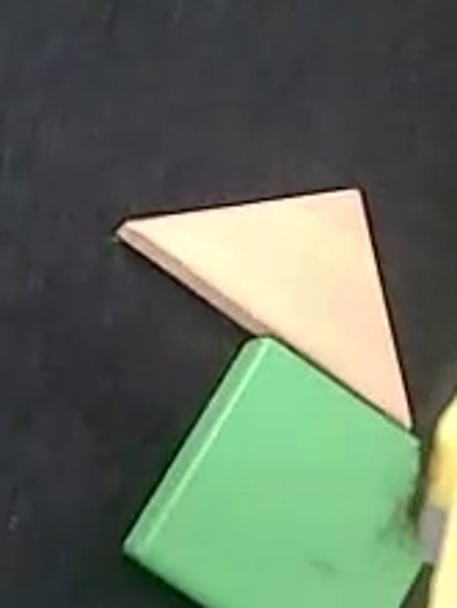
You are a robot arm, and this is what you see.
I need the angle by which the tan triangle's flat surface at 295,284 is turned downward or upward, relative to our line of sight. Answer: Upward by 9 degrees.
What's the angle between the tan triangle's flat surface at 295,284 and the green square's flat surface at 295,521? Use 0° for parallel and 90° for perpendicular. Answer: 5 degrees.
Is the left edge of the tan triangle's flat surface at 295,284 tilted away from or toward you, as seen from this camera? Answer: Toward me.
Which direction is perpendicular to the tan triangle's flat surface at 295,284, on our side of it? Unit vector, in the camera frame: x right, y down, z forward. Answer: (0.31, -0.13, -0.94)
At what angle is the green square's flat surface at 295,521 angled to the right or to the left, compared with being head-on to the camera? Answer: To the right by 20 degrees.
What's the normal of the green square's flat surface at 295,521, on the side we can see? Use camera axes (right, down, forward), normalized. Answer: (0.30, -0.05, -0.95)
